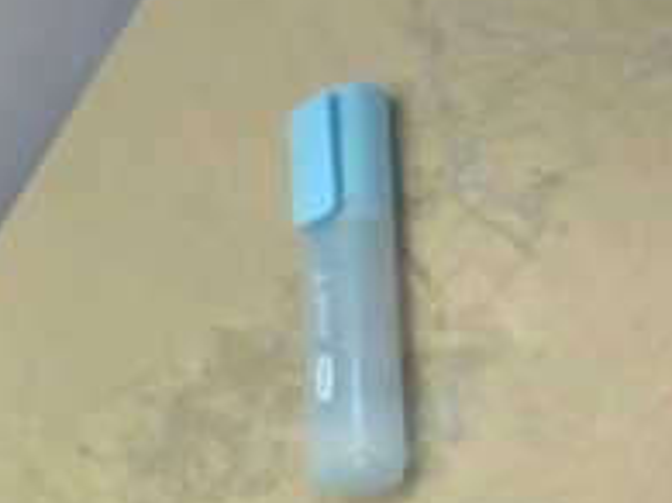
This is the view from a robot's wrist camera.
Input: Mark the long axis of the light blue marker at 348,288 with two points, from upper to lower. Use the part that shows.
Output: 333,85 and 363,496
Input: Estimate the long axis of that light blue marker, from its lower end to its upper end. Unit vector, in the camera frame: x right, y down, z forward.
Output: (-0.04, -0.87, 0.49)
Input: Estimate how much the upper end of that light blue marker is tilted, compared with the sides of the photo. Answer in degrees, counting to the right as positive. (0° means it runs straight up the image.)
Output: -4
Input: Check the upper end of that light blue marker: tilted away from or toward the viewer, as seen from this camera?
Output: Away from the viewer
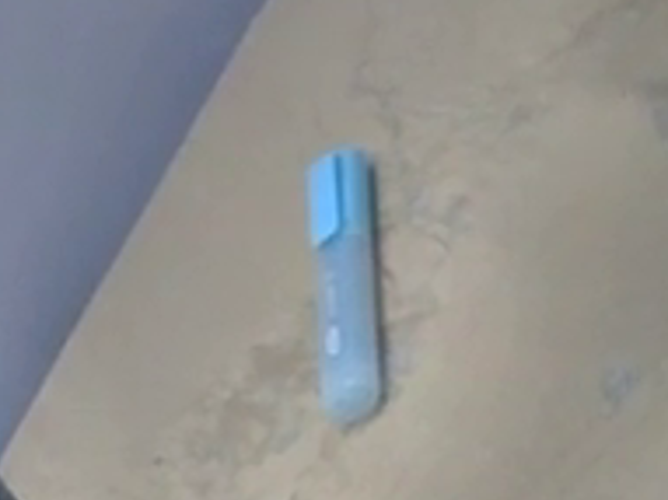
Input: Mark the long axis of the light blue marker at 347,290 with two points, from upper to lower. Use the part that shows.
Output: 338,148 and 355,424
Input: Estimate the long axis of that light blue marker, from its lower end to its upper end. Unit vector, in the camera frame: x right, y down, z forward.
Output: (-0.04, -0.75, 0.66)
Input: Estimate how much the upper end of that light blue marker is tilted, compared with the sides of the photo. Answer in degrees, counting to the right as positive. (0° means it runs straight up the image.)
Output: -4
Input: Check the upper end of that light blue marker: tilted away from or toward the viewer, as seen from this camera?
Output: Away from the viewer
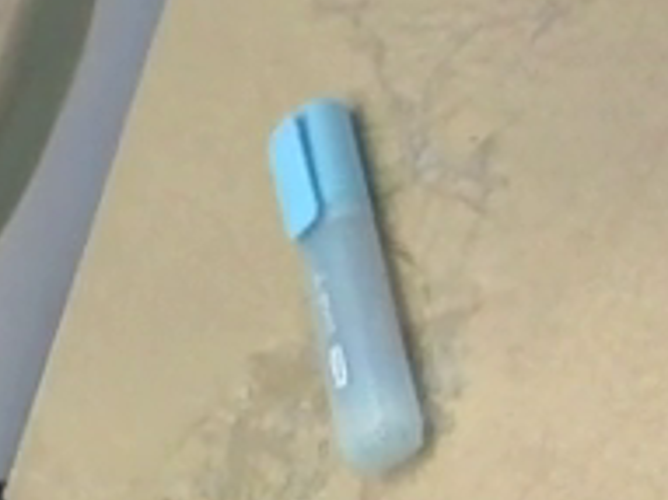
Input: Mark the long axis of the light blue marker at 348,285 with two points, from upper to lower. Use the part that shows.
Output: 302,104 and 393,469
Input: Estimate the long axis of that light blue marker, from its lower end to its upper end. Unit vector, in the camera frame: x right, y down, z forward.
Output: (-0.19, -0.82, 0.54)
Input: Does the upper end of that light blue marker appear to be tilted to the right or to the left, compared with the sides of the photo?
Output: To the left
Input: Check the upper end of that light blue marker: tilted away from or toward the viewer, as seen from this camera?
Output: Away from the viewer
